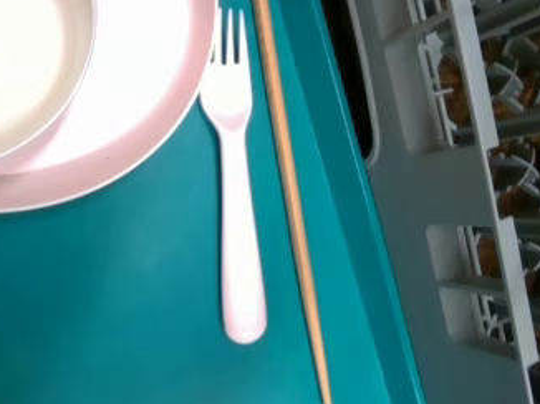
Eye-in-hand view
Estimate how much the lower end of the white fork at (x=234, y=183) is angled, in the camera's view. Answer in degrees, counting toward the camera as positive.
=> 3
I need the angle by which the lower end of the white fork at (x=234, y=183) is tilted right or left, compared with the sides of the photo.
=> 4 deg right
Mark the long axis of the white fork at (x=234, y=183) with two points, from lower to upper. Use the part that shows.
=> (x=246, y=343) and (x=221, y=10)
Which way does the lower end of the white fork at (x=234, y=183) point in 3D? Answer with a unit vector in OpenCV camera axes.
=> (0.06, 1.00, -0.01)
